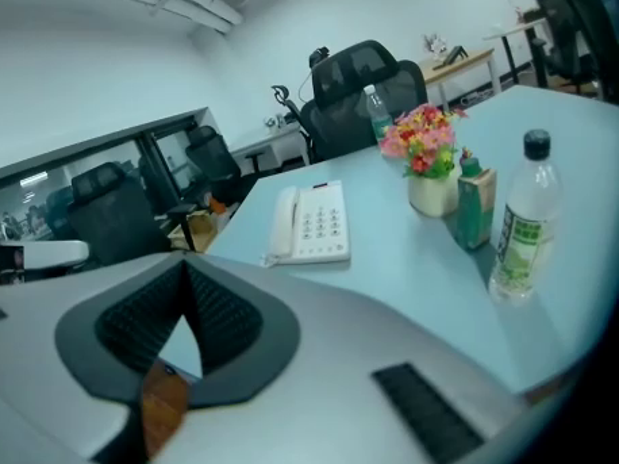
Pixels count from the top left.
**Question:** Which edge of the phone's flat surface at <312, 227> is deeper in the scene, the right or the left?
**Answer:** Left

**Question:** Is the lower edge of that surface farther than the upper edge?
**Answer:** No

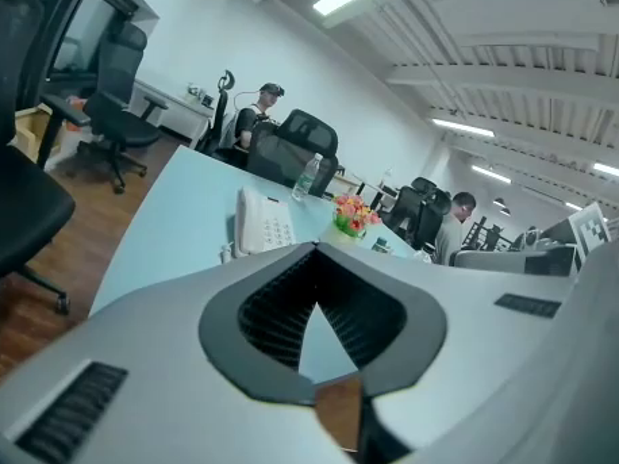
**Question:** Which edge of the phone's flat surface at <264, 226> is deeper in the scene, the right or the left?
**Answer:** Right

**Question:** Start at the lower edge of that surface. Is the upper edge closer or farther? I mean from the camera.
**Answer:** Farther

